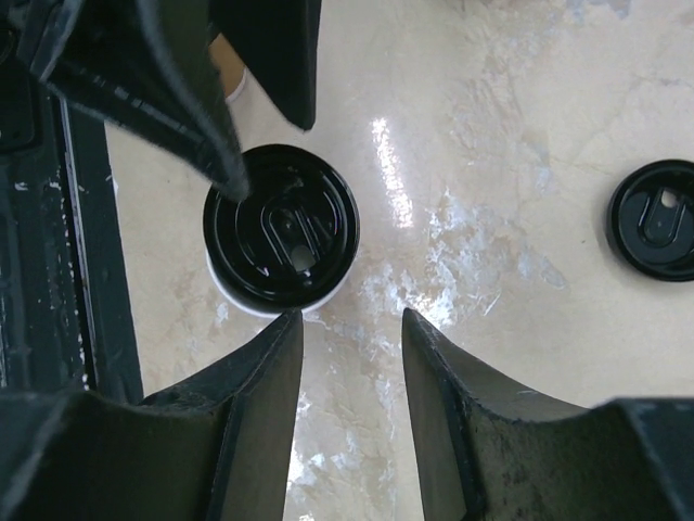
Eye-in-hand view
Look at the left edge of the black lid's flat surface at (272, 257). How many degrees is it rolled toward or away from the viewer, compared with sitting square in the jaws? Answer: 1° away from the viewer.
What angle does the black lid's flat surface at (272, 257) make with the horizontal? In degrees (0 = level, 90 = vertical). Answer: 3°.
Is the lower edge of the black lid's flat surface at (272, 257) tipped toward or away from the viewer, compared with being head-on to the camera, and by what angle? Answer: 7° toward the viewer.
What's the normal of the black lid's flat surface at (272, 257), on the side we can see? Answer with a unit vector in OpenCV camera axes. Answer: (-0.04, -0.12, -0.99)
